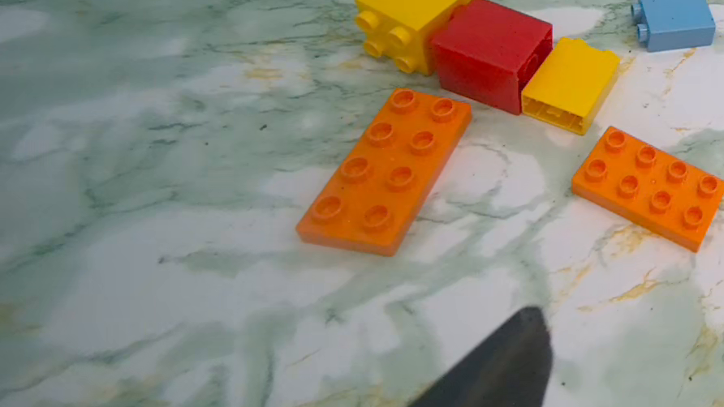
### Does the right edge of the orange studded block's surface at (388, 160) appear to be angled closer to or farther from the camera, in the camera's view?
Closer

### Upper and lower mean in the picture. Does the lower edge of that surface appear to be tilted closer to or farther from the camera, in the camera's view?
Closer

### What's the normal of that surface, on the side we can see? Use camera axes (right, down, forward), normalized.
(-0.24, -0.50, -0.83)

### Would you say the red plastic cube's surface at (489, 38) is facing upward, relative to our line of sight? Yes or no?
Yes

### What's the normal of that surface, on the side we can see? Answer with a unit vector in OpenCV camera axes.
(-0.25, -0.50, -0.83)

